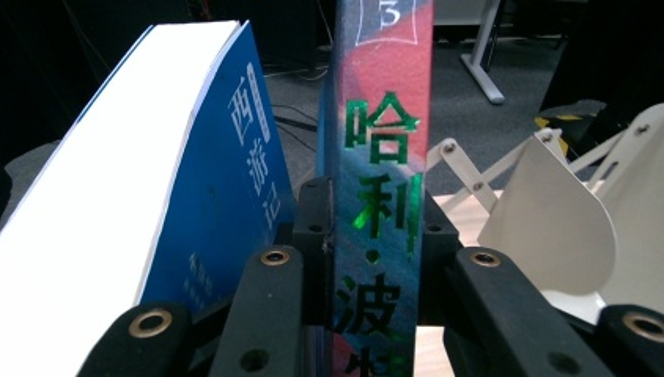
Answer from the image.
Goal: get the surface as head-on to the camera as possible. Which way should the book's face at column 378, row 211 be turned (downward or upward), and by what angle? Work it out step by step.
Normal (right, down, forward): [-0.04, 0.12, -0.99]
Result: turn it upward by 11 deg

